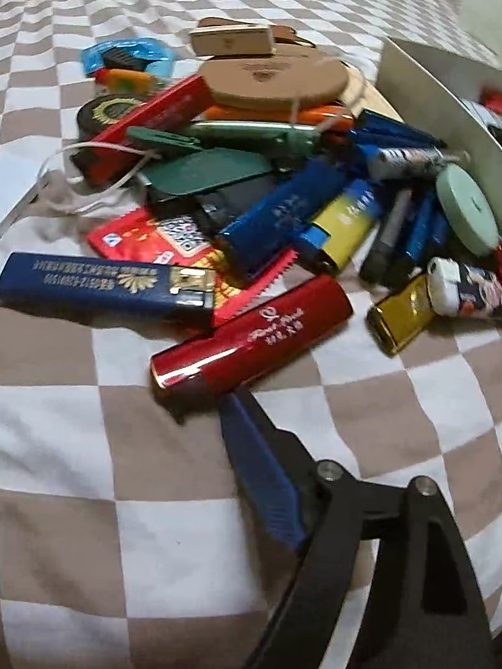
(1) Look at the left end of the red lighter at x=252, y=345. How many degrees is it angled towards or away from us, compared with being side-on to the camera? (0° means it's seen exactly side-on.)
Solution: Towards us by 27°
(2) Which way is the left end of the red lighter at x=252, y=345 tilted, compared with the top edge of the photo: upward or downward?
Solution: Downward
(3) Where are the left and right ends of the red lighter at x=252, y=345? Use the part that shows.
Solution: x=156, y=395 and x=344, y=290
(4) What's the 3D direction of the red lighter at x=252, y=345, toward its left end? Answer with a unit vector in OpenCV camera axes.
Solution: x=-0.80, y=0.42, z=-0.43
